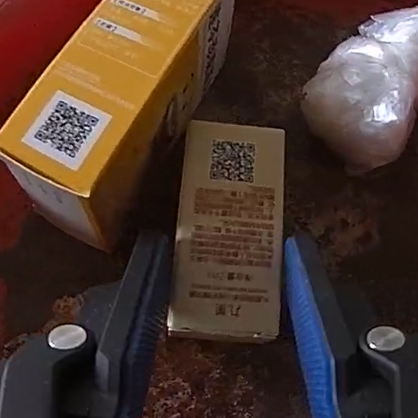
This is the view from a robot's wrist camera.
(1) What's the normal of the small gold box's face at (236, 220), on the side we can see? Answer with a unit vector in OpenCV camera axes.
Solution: (0.07, -0.29, -0.95)
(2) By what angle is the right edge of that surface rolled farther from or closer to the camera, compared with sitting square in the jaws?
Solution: 5 deg farther
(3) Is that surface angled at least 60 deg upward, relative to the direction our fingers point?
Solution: no
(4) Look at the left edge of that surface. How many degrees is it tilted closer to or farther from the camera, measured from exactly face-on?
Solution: 7 deg closer
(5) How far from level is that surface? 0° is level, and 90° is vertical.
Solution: 2 deg
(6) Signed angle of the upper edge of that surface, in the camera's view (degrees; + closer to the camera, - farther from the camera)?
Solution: -16
